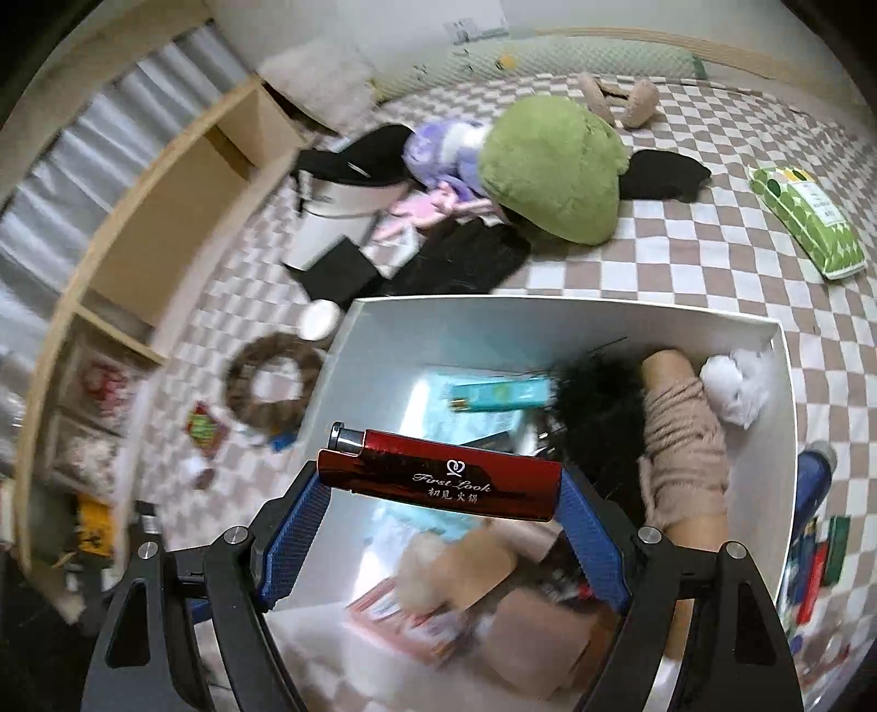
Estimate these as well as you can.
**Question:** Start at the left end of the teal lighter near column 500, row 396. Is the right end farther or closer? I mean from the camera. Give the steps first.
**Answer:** Ends: right column 552, row 392; left column 448, row 400
Axis, left to right (right, down, forward): x=0.89, y=-0.12, z=-0.44
Result: Closer.

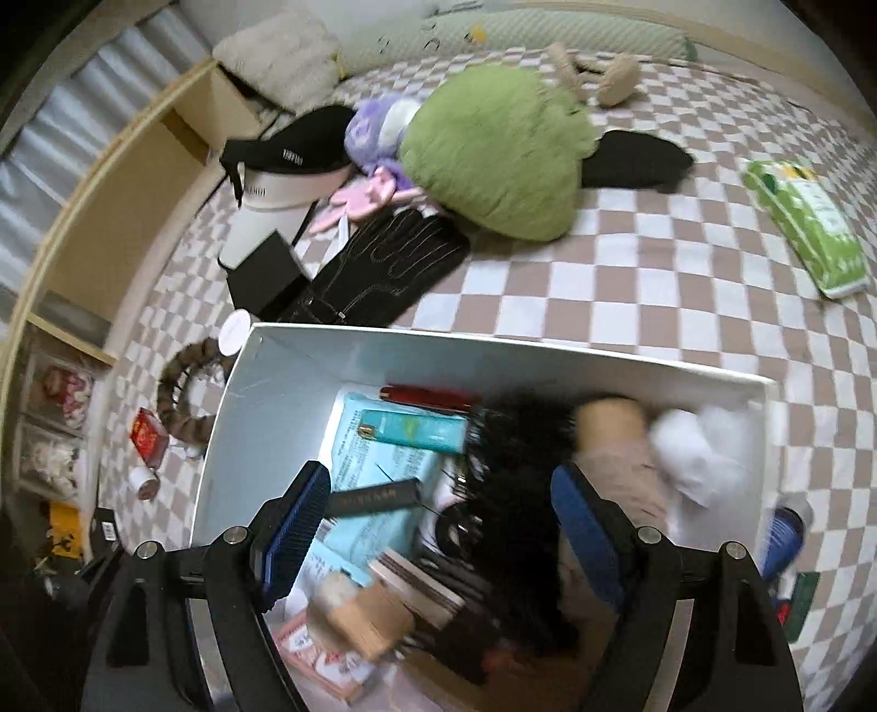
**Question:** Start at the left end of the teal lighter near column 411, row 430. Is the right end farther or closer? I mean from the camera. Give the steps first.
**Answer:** Ends: right column 465, row 437; left column 358, row 422
Axis, left to right (right, down, forward): x=0.91, y=0.02, z=-0.41
Result: Closer.

